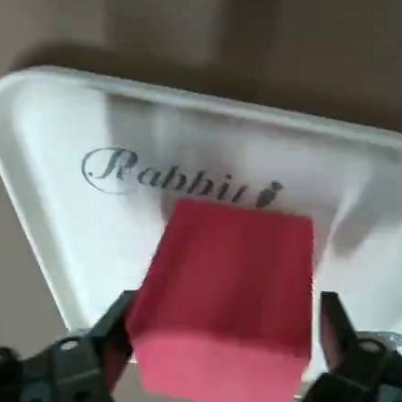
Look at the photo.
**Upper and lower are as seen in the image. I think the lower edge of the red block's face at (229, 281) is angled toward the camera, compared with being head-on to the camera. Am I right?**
Yes.

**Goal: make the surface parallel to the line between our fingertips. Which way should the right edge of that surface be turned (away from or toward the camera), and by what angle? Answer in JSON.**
{"turn": "toward", "degrees": 5}

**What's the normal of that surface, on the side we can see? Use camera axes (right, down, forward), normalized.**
[-0.01, -0.72, -0.70]

